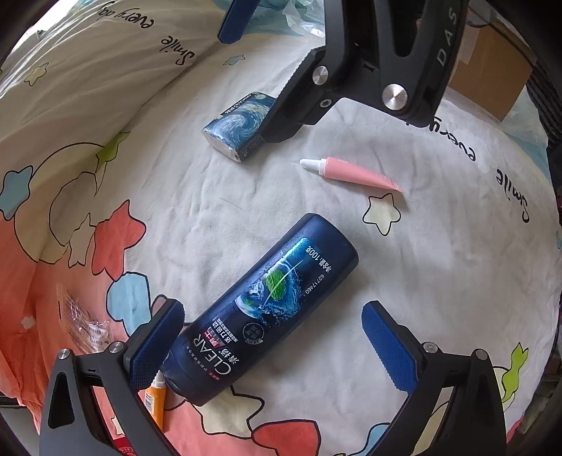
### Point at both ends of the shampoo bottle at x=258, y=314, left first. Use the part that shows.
x=171, y=388 and x=340, y=232

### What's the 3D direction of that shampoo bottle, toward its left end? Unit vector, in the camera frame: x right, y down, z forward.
x=-0.71, y=0.69, z=-0.15

